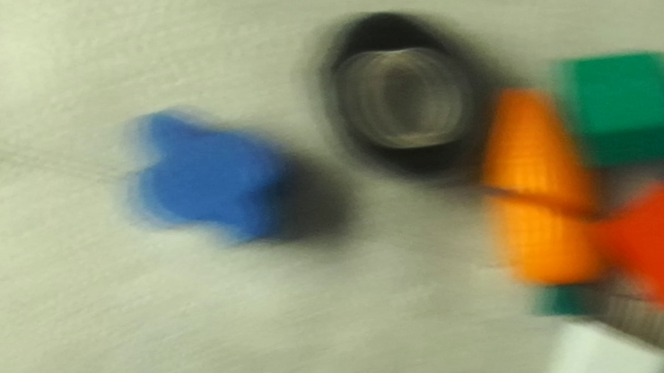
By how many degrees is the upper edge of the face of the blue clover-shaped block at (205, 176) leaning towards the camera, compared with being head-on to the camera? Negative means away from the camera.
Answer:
-3
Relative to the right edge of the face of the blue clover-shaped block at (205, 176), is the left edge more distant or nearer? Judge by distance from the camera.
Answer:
more distant
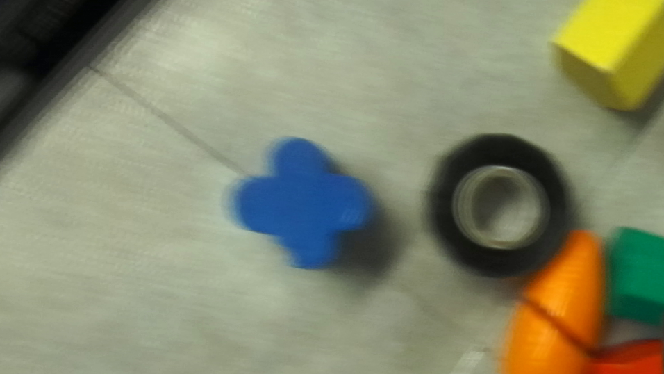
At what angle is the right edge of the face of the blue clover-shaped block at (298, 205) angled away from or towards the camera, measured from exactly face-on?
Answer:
6 degrees towards
